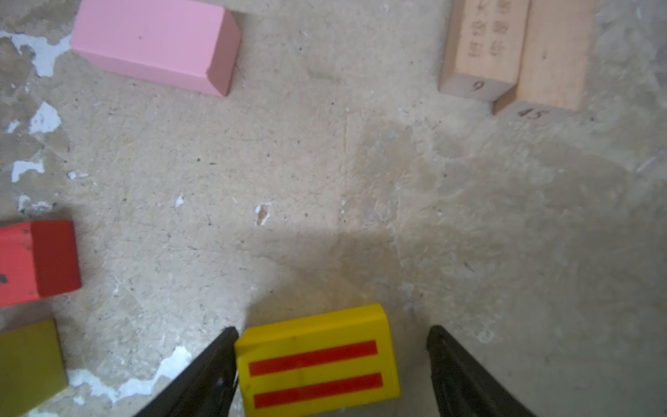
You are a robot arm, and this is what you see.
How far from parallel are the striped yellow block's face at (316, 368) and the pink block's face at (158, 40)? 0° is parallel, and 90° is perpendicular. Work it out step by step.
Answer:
Normal (right, down, forward): (0.02, -0.07, -1.00)
Other normal: (-0.03, -0.06, -1.00)
Result: 3 degrees
